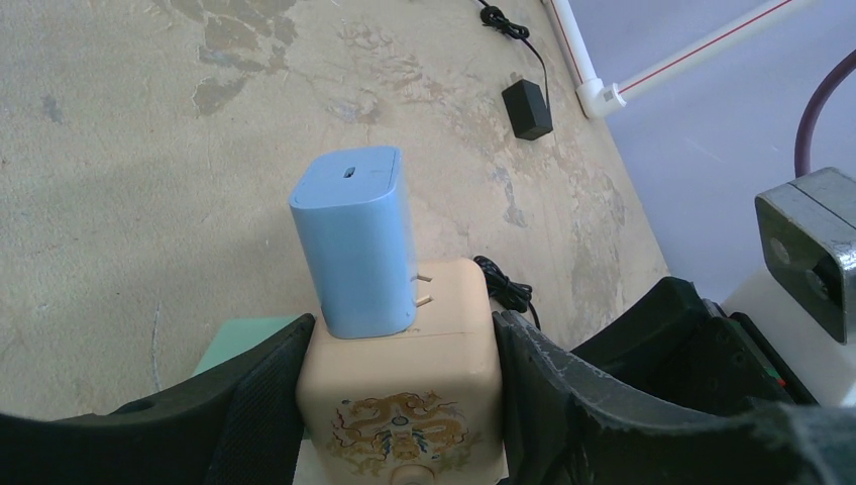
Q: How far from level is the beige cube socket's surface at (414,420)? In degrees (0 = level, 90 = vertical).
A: 61 deg.
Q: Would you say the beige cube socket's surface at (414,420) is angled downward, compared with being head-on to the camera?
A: Yes.
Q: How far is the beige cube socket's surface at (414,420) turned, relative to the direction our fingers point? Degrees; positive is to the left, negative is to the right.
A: 0
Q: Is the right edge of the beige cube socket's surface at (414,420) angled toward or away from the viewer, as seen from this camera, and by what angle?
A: Toward by 3 deg.
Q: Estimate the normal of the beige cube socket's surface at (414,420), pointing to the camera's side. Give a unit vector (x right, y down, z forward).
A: x=-0.01, y=0.40, z=-0.92
